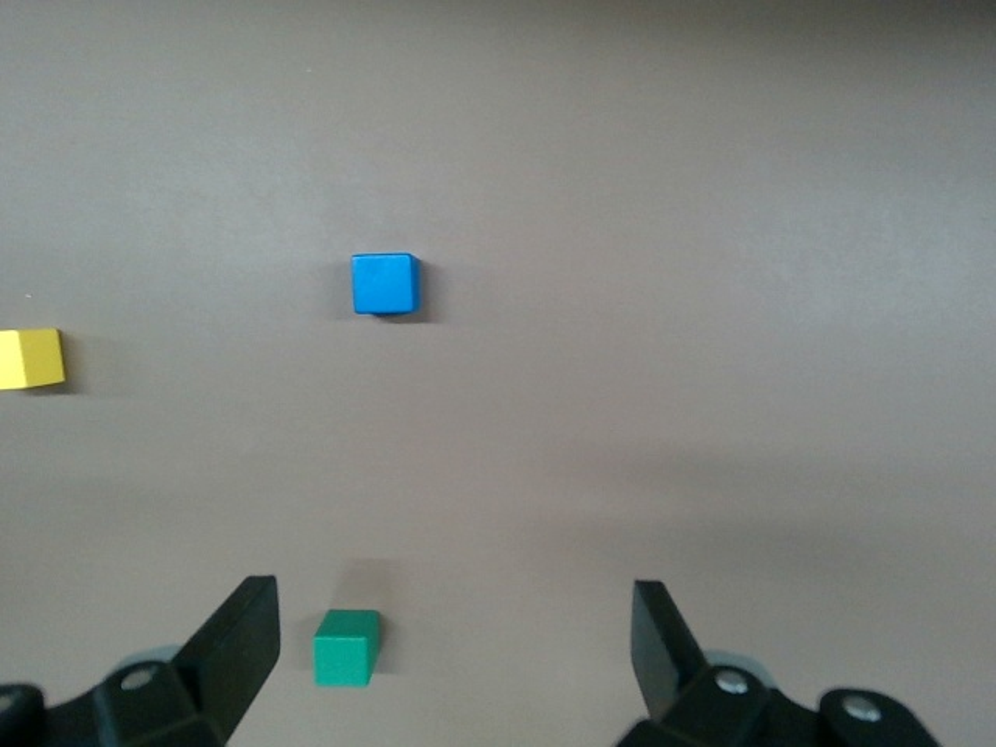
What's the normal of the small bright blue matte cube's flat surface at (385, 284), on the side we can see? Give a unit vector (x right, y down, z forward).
x=0.01, y=0.13, z=-0.99
